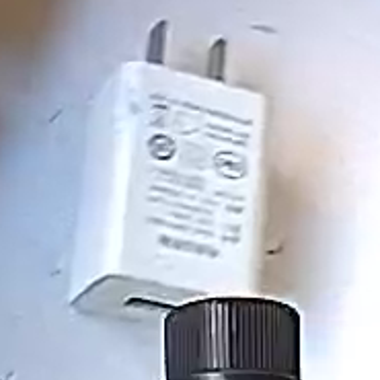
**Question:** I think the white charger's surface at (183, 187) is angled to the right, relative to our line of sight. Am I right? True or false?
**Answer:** true

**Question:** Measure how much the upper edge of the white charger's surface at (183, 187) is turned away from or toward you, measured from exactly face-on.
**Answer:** away by 21°

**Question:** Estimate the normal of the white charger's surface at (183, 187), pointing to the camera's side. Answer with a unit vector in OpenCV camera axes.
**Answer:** x=0.36, y=-0.33, z=-0.87

